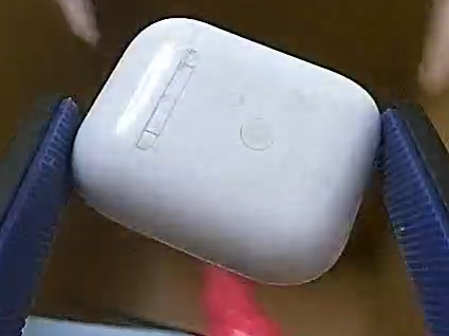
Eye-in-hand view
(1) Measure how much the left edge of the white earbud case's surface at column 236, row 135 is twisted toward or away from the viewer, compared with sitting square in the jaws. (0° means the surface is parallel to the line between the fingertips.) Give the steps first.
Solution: Normal (right, down, forward): (0.12, -0.32, -0.94)
Line between the fingertips: (1.00, 0.00, 0.01)
Result: 6° toward the viewer
